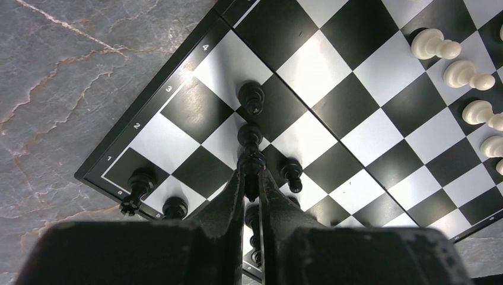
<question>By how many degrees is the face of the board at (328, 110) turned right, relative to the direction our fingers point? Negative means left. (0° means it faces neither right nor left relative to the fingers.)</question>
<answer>4</answer>
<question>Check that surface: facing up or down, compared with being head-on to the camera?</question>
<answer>Down.</answer>
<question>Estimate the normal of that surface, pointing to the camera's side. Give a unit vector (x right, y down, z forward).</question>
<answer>(0.05, 0.48, -0.88)</answer>
